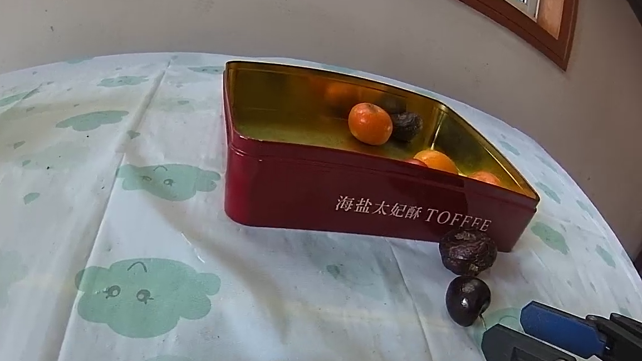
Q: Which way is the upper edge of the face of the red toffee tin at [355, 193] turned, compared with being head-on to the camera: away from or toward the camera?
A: toward
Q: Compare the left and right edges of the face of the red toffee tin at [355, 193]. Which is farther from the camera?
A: right
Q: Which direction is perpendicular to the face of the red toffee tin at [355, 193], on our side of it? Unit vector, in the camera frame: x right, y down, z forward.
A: (0.22, 0.52, -0.82)
